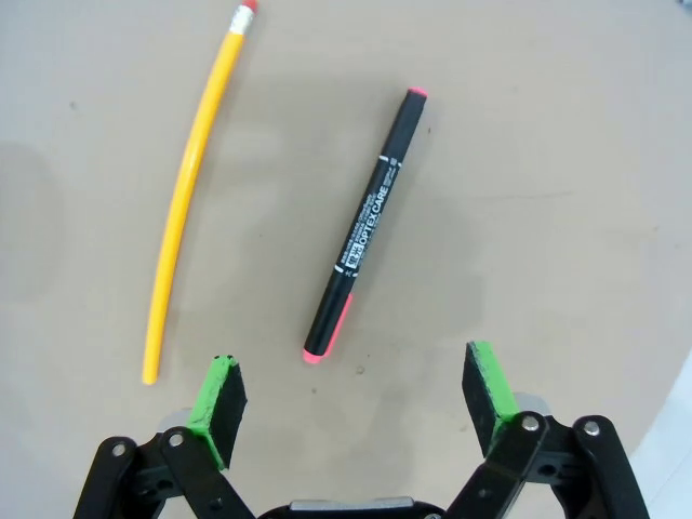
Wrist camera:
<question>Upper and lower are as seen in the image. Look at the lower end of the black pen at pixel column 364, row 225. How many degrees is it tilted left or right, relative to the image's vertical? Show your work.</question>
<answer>Ends: lower column 310, row 363; upper column 418, row 88
Result: 21° left.</answer>
